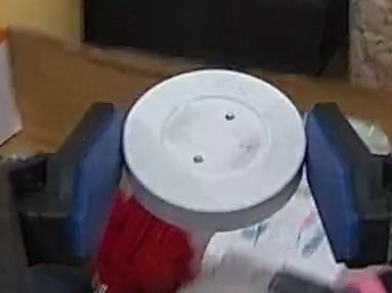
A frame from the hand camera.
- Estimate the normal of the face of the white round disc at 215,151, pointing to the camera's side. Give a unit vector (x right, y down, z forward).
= (-0.01, -0.62, -0.79)
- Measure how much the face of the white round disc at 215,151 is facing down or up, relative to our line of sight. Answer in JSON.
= {"direction": "up", "degrees": 38}
